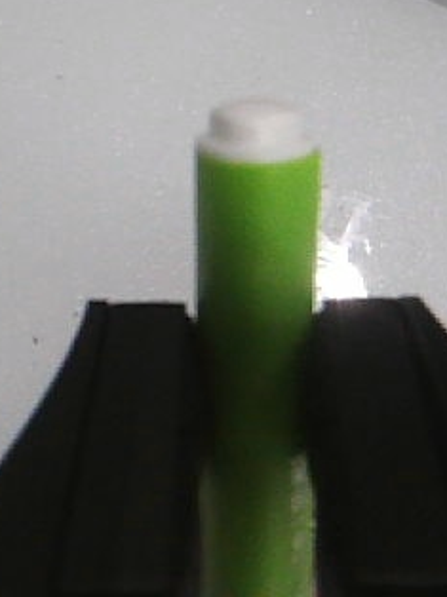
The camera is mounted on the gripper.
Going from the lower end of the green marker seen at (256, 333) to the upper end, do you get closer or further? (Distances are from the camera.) Closer
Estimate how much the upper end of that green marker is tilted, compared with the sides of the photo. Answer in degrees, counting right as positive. 1
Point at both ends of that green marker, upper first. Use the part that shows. (260, 101) and (251, 596)
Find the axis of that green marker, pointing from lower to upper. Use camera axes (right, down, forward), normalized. x=0.01, y=-0.88, z=-0.47
